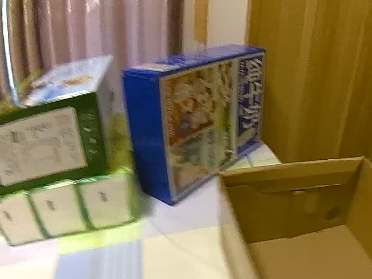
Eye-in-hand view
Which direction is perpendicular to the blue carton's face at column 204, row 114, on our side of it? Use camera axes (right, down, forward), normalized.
(0.72, 0.24, -0.66)

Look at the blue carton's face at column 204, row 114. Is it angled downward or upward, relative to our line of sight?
Downward.

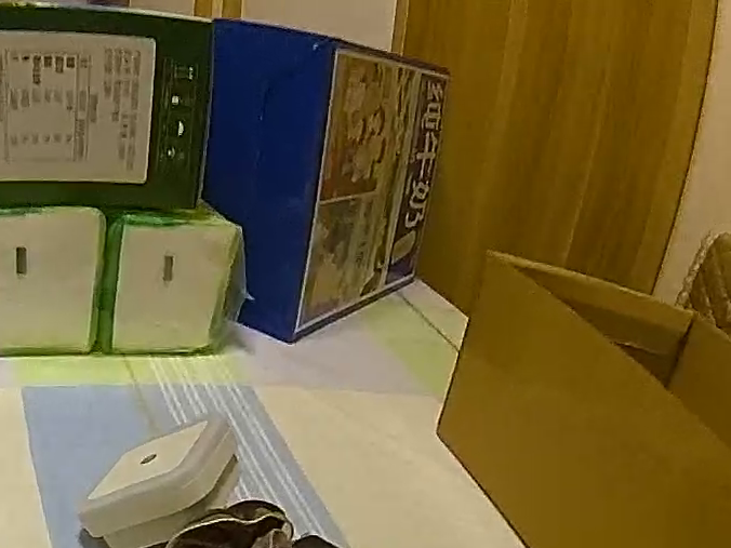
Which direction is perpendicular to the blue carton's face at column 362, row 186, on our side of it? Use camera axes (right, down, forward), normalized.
(0.90, 0.31, -0.32)

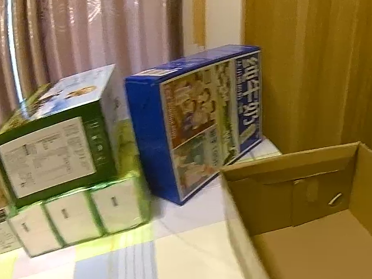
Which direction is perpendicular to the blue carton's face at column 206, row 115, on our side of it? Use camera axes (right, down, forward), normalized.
(0.71, 0.17, -0.68)

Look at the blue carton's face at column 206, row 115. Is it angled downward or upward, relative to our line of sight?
Downward.

